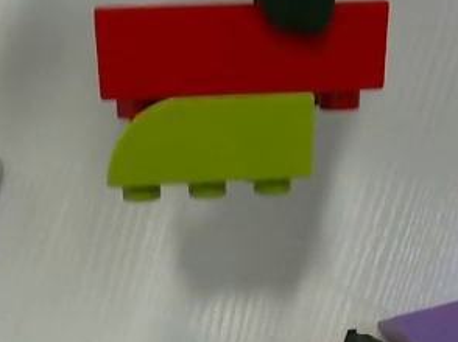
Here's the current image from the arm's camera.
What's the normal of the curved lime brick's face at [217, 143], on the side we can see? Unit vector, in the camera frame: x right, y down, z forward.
x=0.04, y=0.19, z=-0.98
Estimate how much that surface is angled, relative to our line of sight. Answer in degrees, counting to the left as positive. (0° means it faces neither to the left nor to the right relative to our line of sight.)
-1
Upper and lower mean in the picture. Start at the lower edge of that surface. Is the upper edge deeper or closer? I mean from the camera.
Closer.
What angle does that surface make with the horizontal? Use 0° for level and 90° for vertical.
29°.
